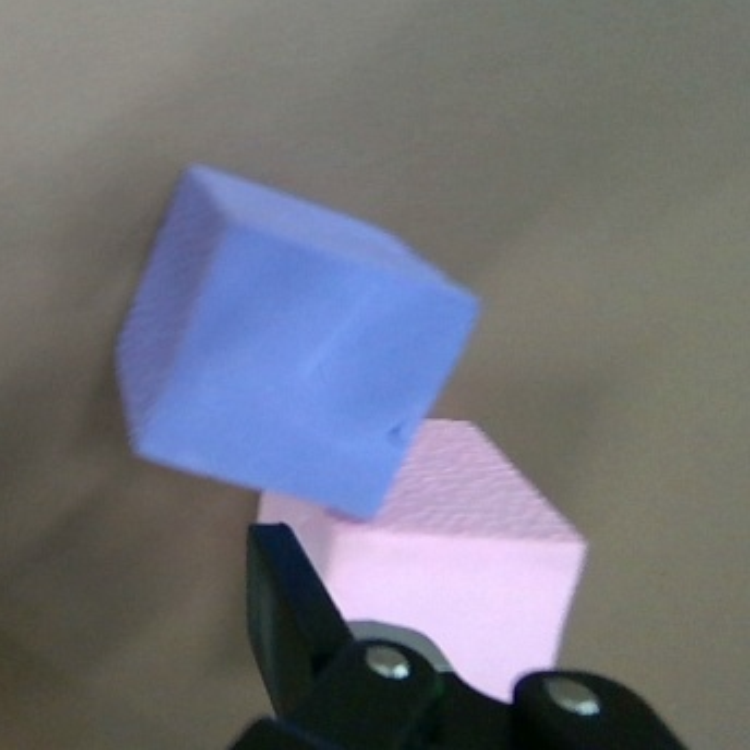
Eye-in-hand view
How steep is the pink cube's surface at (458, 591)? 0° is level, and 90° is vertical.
5°
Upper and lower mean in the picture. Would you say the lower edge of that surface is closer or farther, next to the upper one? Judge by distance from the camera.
Farther
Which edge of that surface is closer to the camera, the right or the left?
Left
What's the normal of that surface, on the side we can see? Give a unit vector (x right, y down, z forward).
x=0.28, y=0.35, z=-0.89
